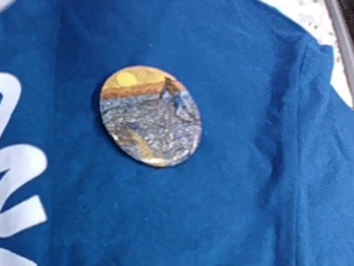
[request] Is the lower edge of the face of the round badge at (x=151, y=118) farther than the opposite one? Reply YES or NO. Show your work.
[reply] Normal (right, down, forward): [0.46, -0.46, -0.76]
Result: NO
